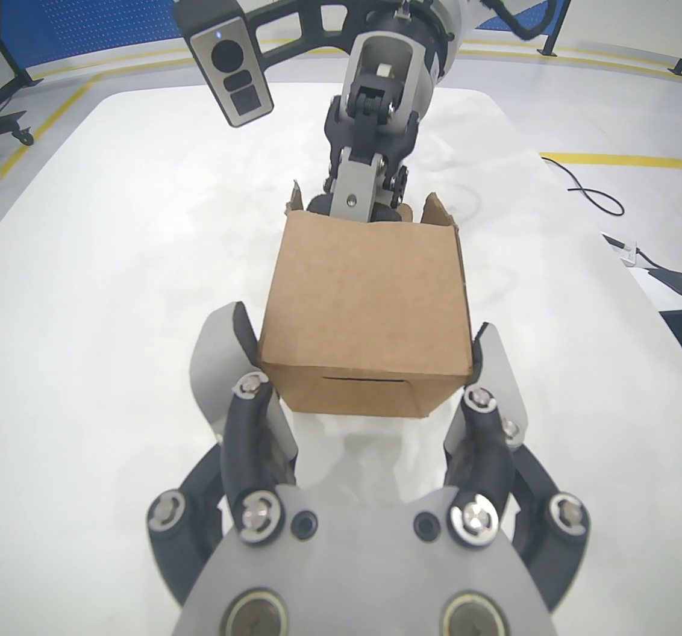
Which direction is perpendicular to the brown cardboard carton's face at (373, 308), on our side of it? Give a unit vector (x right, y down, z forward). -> (-0.01, -0.51, -0.86)
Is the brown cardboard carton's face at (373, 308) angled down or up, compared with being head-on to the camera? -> Up.
